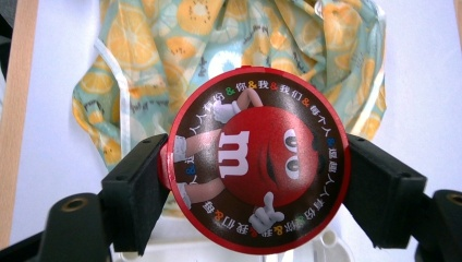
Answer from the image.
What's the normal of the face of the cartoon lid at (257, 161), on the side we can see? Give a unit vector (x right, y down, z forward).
(0.05, -0.04, -1.00)

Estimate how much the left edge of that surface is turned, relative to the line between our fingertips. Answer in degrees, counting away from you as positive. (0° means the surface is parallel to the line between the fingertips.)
-3

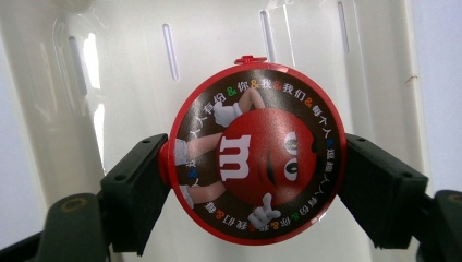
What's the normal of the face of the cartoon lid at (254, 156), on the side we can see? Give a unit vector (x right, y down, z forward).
(0.07, 0.07, -1.00)

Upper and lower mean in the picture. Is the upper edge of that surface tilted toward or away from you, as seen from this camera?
toward me

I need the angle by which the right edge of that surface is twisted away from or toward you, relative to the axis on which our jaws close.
3° away from me

